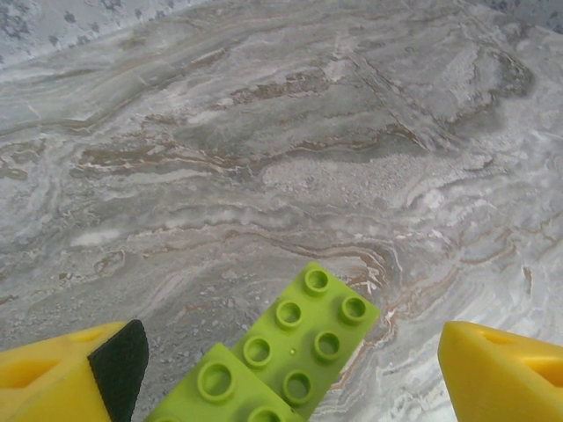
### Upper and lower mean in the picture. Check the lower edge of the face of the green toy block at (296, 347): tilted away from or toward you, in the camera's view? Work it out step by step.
Normal (right, down, forward): x=0.13, y=-0.61, z=-0.78
Result: toward me

